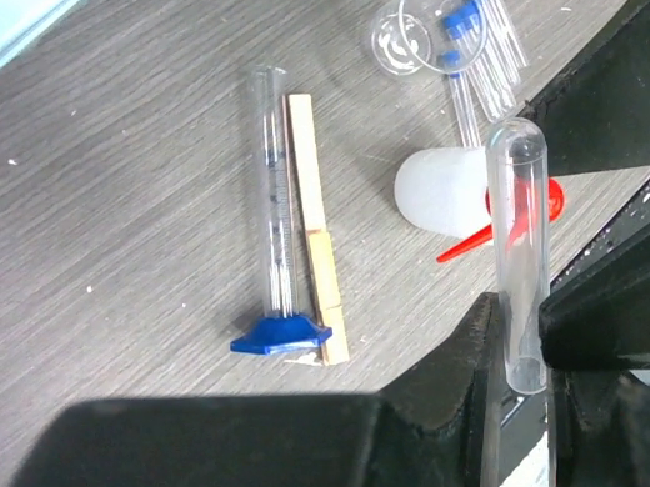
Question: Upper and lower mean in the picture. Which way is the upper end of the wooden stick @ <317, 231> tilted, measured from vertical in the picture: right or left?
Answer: Left.

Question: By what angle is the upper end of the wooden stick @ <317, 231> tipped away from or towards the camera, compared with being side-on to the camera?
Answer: Towards the camera by 2°.

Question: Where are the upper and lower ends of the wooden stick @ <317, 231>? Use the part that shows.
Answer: <296, 94> and <338, 363>

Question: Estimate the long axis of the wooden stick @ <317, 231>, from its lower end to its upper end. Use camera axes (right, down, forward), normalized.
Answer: [-0.15, -0.99, -0.06]

